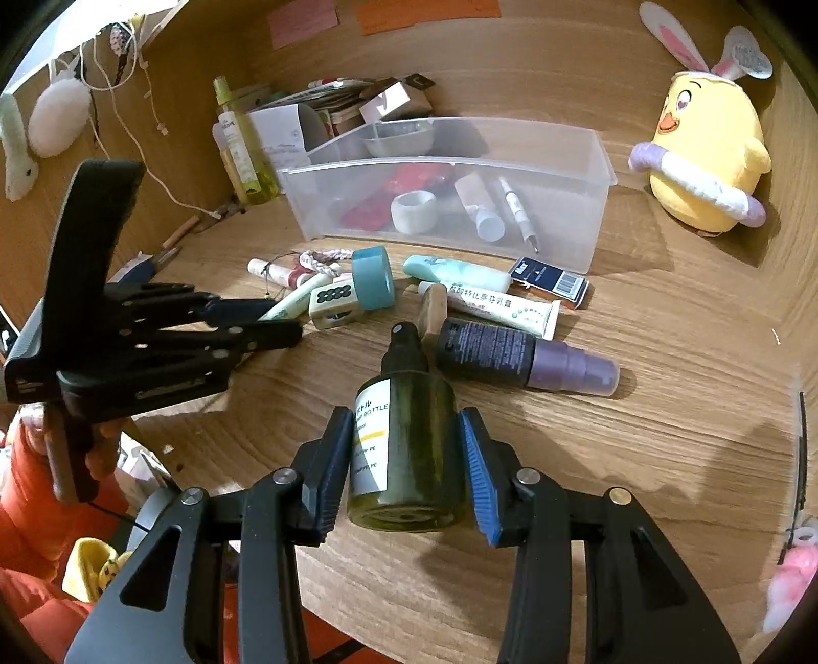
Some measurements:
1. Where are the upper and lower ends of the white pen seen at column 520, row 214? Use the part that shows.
column 501, row 177 and column 537, row 253
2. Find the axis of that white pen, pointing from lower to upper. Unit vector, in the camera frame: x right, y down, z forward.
[-0.55, -0.66, -0.52]
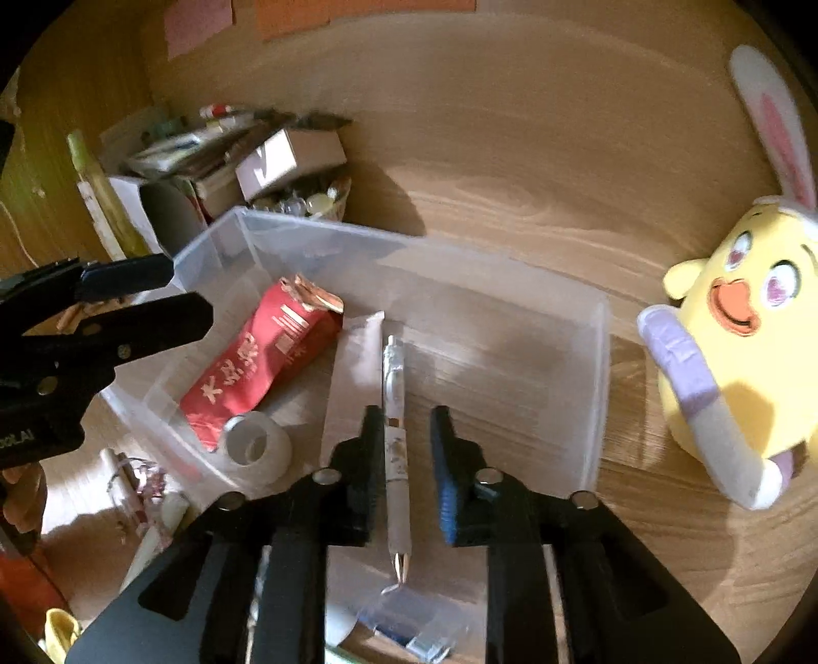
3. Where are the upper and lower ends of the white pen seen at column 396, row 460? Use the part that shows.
column 391, row 335 and column 403, row 583
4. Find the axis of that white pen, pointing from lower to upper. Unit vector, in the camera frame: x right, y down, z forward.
[-0.06, -0.74, 0.66]
